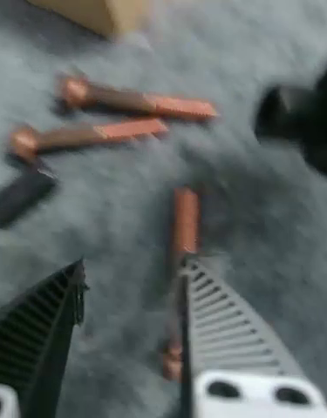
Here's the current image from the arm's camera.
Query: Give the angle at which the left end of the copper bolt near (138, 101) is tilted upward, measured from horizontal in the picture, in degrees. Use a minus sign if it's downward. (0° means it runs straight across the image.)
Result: 9
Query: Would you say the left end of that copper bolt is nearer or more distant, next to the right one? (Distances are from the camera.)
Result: more distant
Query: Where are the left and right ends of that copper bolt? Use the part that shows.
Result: (59, 89) and (218, 114)
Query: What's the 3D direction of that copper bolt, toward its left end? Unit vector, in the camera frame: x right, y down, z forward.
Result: x=-0.96, y=-0.23, z=0.17
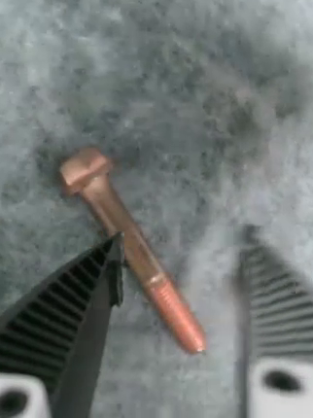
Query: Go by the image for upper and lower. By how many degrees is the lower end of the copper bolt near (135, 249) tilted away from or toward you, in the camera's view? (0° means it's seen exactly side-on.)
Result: away from me by 13 degrees
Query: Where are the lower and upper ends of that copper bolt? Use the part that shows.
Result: (201, 351) and (74, 154)
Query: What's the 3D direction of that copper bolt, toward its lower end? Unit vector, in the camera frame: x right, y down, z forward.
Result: x=0.53, y=0.83, z=0.15
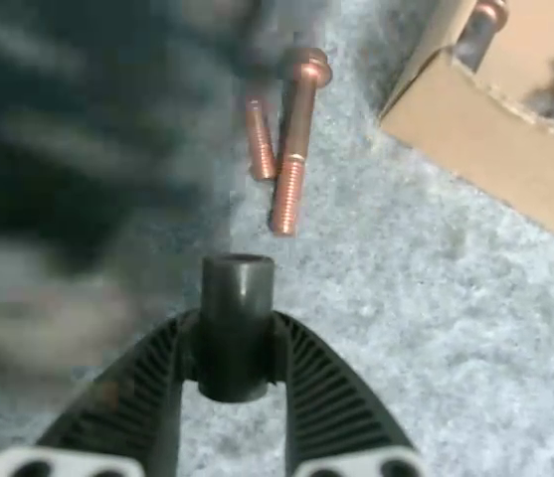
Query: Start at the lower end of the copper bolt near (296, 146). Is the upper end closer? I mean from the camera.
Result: no
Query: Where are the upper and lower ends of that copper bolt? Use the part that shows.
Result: (312, 47) and (281, 235)
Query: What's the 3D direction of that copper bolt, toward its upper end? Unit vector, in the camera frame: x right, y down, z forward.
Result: x=0.16, y=-0.96, z=0.22
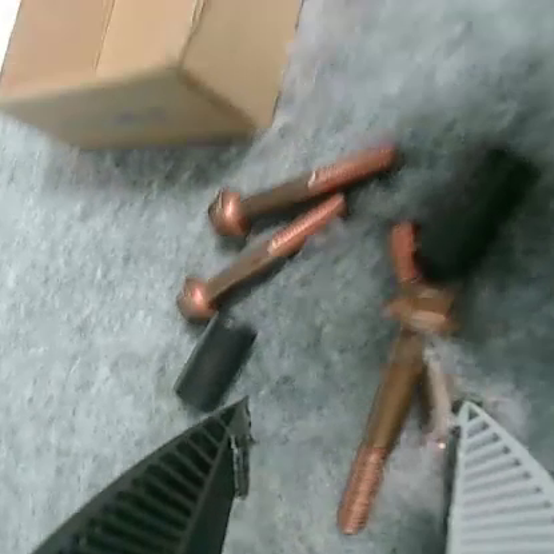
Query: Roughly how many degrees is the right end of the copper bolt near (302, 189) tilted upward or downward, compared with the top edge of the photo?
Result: upward by 22 degrees
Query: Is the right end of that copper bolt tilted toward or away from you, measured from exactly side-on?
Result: toward me
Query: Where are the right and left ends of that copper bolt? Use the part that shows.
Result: (396, 151) and (211, 225)
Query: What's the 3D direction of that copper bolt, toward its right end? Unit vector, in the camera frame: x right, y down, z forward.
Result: x=0.80, y=-0.24, z=-0.55
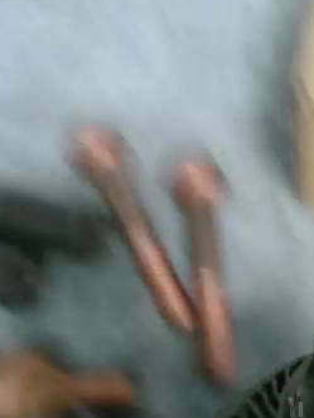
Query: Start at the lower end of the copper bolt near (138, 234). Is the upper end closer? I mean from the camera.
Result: no
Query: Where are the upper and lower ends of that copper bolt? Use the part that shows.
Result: (83, 127) and (189, 331)
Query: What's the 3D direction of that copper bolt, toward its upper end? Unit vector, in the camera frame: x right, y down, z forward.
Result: x=-0.37, y=-0.76, z=0.53
